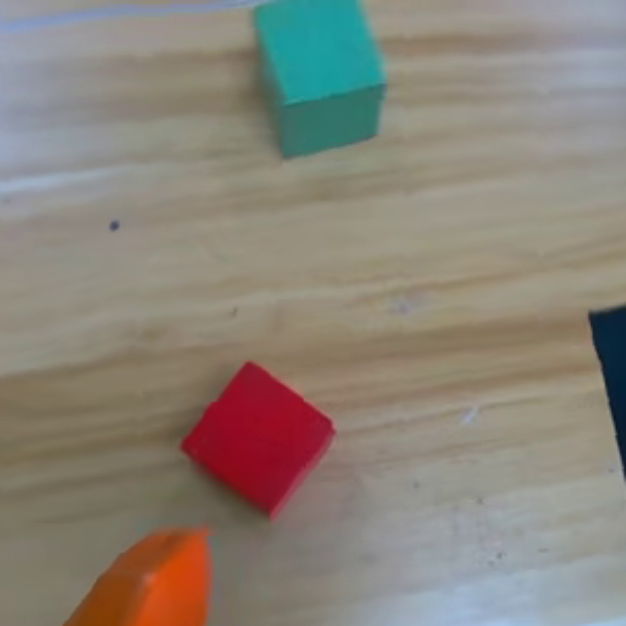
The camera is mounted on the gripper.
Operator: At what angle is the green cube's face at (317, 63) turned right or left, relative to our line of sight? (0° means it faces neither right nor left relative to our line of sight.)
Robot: 2 deg right
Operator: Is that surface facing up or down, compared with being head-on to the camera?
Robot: up
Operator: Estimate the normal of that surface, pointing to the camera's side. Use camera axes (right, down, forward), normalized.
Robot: (0.01, -0.29, -0.96)
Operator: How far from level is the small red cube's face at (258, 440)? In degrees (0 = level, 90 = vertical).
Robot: 2 deg
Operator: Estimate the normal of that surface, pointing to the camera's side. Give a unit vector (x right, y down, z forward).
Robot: (0.00, -0.28, -0.96)
